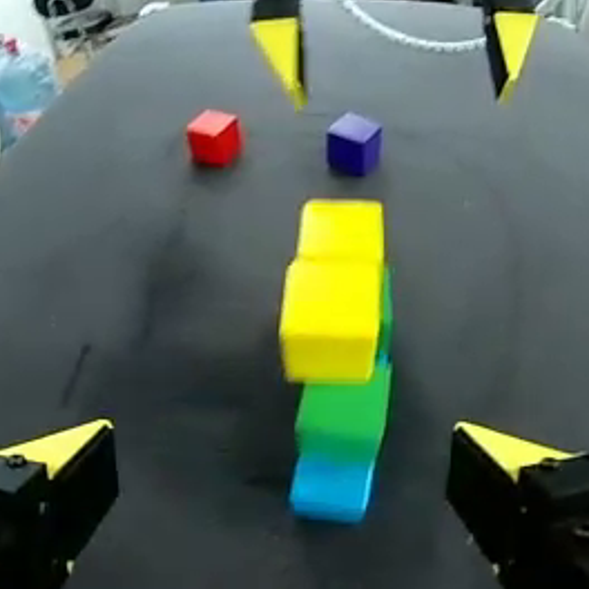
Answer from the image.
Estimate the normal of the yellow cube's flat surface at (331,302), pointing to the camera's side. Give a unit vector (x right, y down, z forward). (-0.04, -0.60, -0.80)
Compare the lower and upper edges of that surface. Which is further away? The upper edge
